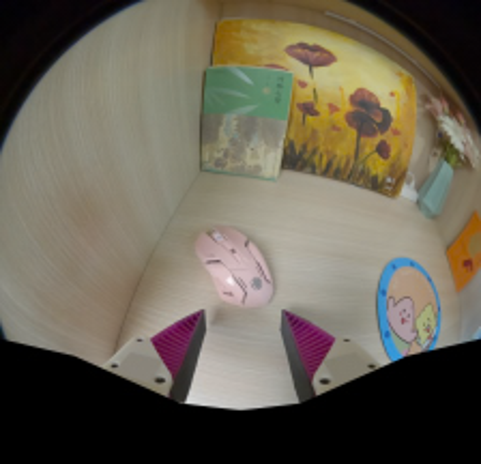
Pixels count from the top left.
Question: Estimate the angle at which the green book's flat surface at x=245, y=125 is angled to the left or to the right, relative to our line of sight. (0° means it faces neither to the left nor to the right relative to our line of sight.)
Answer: left by 9 deg

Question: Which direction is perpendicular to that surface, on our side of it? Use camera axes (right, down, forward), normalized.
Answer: [-0.19, 0.57, -0.80]

